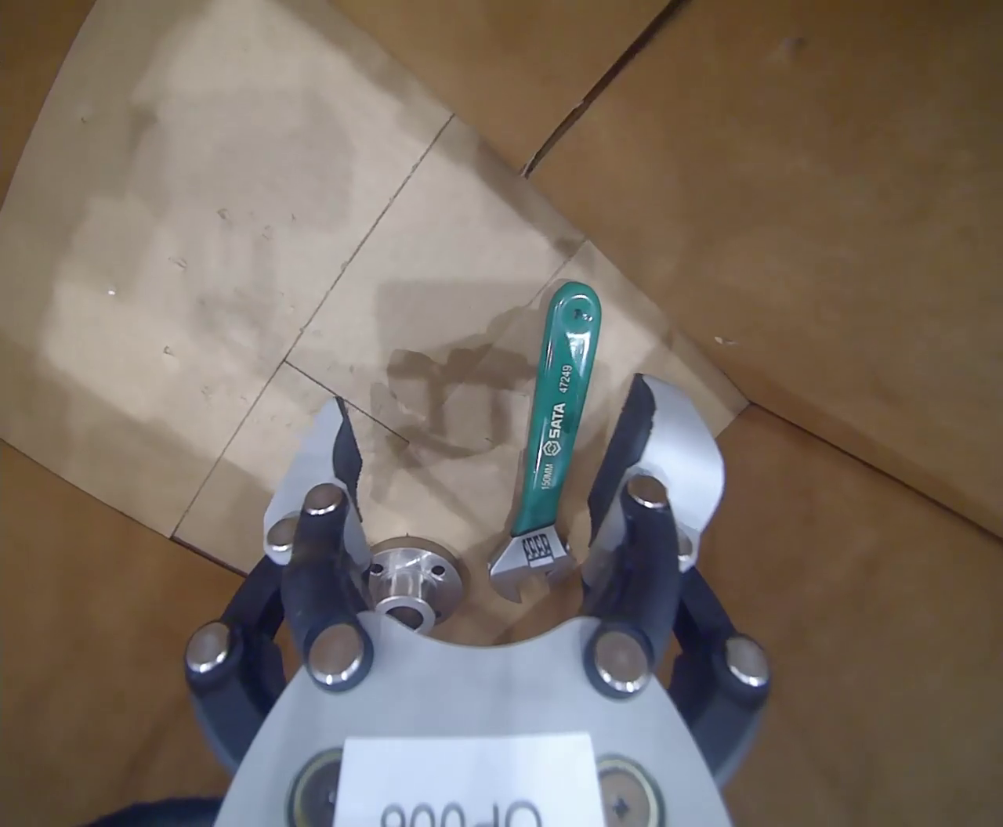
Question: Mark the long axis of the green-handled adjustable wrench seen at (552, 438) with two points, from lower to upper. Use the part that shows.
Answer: (524, 604) and (576, 282)

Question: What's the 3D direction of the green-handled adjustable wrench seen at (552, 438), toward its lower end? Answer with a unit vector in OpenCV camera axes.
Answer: x=-0.09, y=0.91, z=0.40

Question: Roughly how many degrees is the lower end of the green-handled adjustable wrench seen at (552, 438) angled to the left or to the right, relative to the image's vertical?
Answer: to the left by 9 degrees

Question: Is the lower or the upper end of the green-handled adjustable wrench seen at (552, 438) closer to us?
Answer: the upper end

